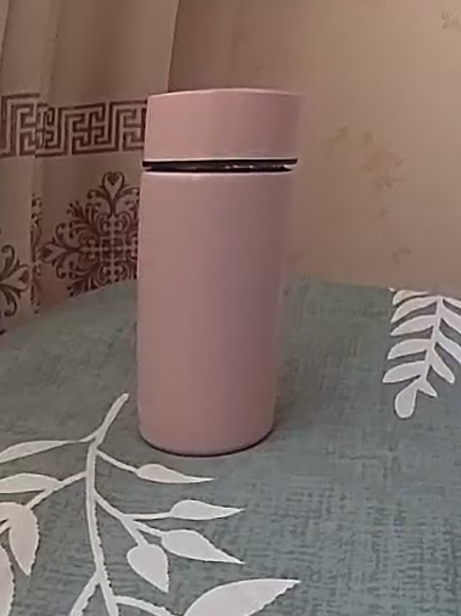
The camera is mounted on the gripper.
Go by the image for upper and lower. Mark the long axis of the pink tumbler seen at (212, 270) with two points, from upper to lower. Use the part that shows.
(228, 88) and (208, 454)

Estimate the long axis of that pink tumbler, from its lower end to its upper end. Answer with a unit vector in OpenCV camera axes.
[0.02, -0.96, -0.27]

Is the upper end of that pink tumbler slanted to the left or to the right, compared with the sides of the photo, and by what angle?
3° right.

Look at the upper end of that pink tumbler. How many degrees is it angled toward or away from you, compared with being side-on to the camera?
14° toward.

